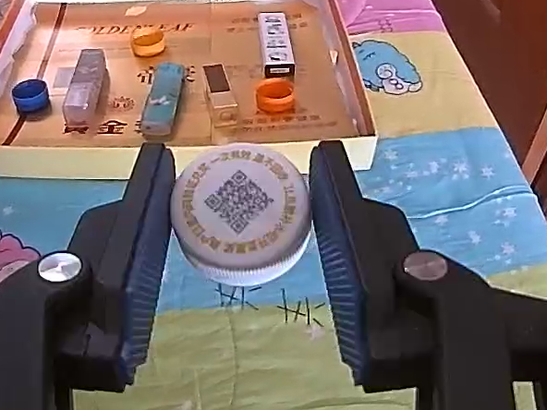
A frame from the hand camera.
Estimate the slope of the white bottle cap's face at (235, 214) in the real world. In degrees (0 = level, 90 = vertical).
16 deg
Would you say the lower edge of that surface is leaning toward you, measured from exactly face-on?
yes
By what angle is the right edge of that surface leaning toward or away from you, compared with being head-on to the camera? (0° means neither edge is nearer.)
3 deg toward
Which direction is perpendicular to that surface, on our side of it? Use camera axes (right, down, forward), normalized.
x=0.00, y=-0.35, z=-0.94
